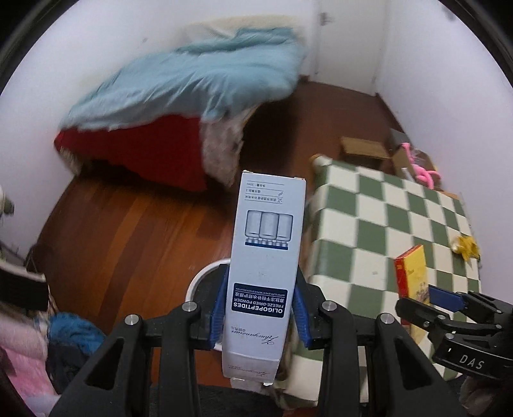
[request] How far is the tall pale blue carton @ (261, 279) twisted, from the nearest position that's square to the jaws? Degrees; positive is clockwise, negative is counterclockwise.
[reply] 7
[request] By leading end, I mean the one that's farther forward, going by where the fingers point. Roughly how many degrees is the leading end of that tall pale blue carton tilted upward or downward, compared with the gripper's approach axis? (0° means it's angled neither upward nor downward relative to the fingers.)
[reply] Up by 69 degrees.
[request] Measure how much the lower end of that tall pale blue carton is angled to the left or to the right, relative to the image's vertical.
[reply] Left by 8 degrees.
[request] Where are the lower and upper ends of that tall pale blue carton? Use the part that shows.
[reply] (246, 382) and (274, 173)
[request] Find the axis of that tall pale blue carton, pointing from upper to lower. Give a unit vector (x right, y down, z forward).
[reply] x=-0.13, y=0.98, z=-0.14
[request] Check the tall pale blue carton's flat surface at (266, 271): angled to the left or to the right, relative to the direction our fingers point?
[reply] Left.
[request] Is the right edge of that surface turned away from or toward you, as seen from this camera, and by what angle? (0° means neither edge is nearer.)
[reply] Toward by 5 degrees.
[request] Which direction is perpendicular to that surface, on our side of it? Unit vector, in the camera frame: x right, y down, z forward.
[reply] x=-0.14, y=-0.18, z=-0.97
